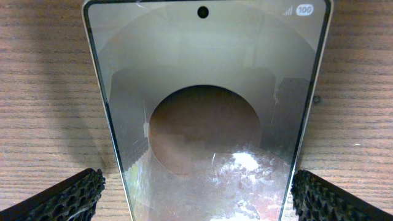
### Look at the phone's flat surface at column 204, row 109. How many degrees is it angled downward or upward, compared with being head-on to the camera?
25 deg downward

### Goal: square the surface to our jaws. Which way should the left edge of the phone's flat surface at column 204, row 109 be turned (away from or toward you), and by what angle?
turn it 1 deg toward me

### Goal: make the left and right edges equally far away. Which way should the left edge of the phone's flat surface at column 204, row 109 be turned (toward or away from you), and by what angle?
0 deg

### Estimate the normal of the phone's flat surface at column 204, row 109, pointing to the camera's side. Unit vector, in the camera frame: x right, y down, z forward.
(-0.03, 0.42, -0.91)

